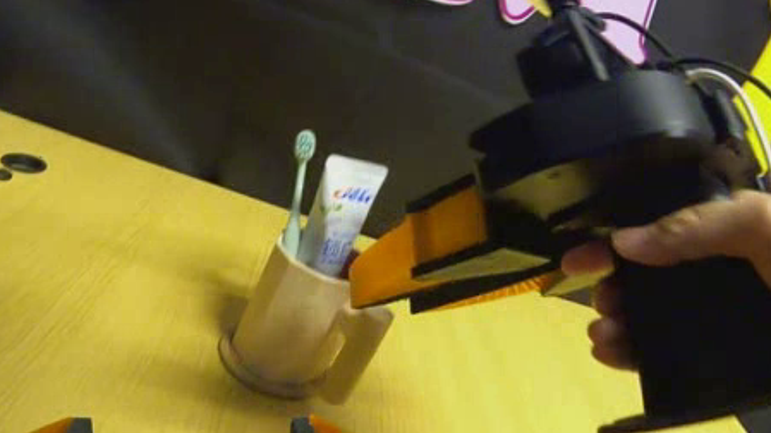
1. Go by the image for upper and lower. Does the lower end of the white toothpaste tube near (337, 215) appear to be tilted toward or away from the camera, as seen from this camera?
away
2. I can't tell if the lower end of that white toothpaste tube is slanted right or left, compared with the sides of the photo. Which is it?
left
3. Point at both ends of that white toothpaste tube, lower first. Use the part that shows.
(316, 271) and (356, 158)
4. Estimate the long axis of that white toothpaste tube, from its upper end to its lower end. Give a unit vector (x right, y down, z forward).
x=-0.30, y=0.93, z=0.18
